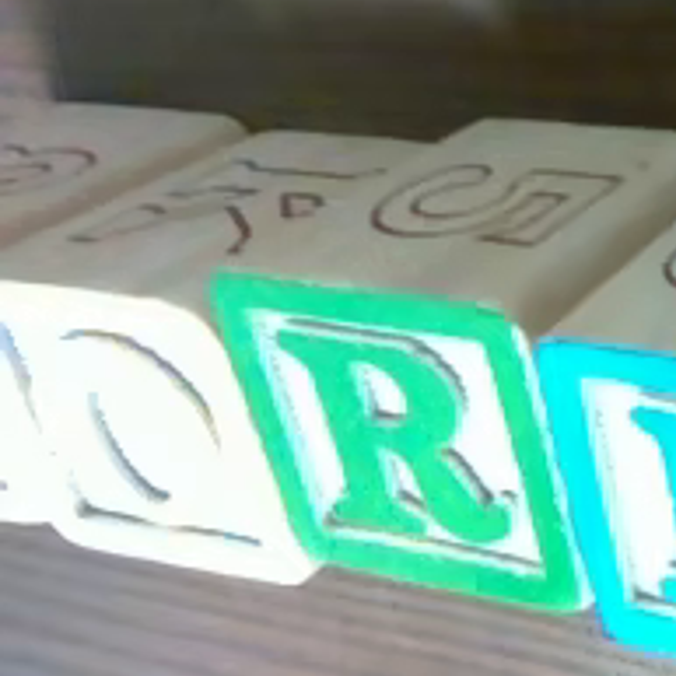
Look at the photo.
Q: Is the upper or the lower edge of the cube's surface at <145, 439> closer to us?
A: Upper
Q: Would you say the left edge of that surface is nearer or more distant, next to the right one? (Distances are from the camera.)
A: More distant
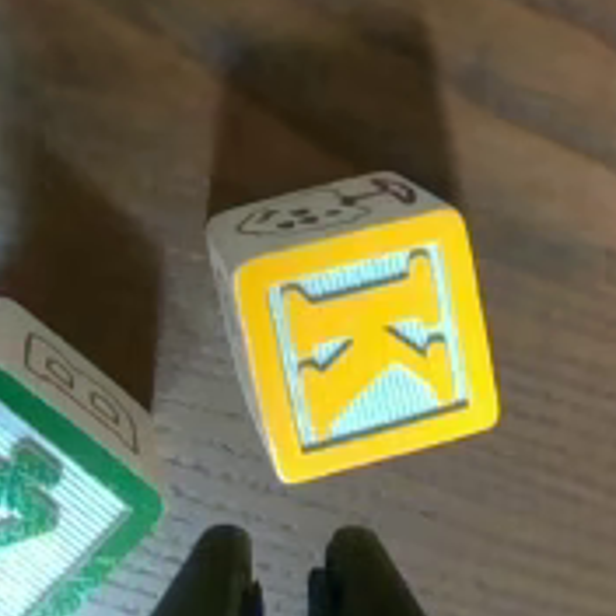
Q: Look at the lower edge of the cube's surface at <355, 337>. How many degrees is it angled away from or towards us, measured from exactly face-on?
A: Away by 17°
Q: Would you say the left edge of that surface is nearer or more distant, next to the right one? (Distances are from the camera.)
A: Nearer
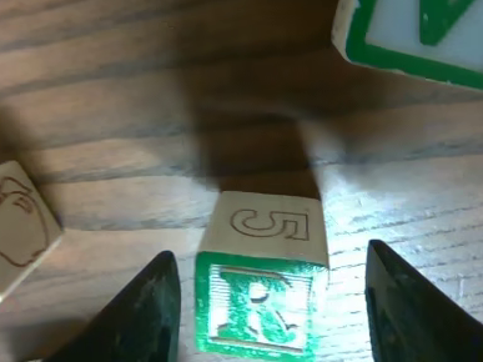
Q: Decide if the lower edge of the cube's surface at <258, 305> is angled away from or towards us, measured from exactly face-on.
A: Away
